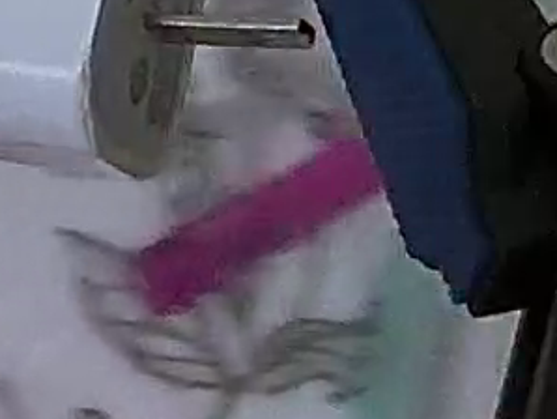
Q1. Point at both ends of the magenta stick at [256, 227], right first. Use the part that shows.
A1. [373, 159] and [135, 289]

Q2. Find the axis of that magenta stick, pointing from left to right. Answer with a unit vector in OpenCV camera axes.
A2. x=0.78, y=-0.44, z=0.45

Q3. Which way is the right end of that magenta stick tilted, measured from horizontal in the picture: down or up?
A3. up

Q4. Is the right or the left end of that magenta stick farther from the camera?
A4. right

